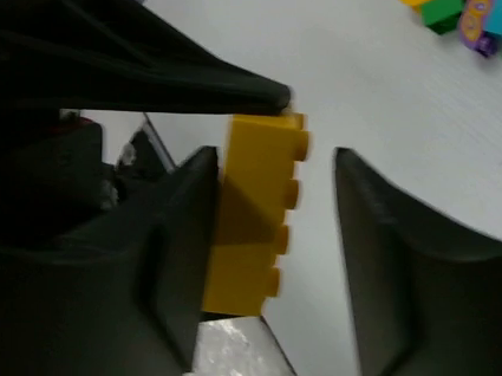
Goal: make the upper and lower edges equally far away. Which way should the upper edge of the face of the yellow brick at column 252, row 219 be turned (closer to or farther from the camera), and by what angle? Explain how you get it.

Normal (right, down, forward): x=-0.03, y=0.44, z=-0.90
Result: turn it 30° farther from the camera

